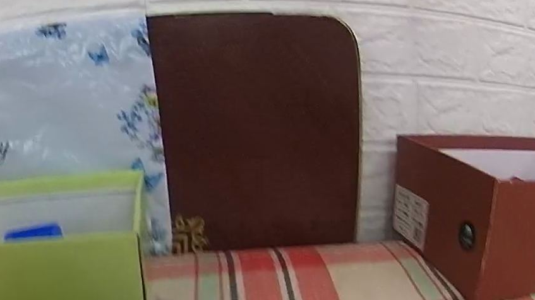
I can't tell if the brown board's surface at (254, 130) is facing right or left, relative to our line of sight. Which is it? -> right
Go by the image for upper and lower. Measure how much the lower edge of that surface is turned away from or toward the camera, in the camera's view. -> 8 degrees away from the camera
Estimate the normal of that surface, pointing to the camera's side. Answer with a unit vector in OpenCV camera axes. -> [0.21, 0.17, -0.96]
